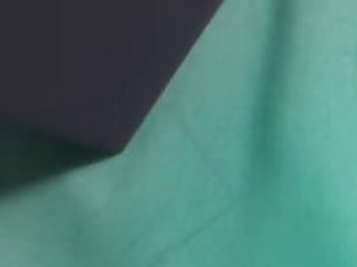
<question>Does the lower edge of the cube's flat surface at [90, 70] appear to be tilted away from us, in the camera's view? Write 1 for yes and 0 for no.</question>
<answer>1</answer>
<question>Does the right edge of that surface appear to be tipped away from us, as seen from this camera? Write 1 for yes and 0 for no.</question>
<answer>1</answer>
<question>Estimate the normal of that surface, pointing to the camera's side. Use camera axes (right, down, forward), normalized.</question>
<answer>[0.73, 0.56, -0.39]</answer>
